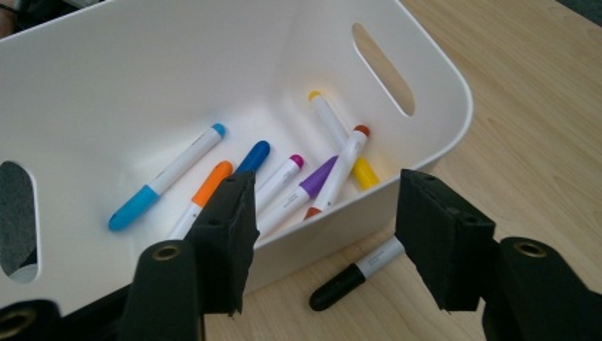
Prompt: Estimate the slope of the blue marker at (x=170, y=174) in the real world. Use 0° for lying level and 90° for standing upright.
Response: 3°.

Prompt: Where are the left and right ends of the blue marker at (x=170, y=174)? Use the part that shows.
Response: (x=110, y=229) and (x=223, y=127)

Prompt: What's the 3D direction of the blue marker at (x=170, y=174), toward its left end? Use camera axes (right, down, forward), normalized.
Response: x=-0.64, y=0.69, z=-0.33

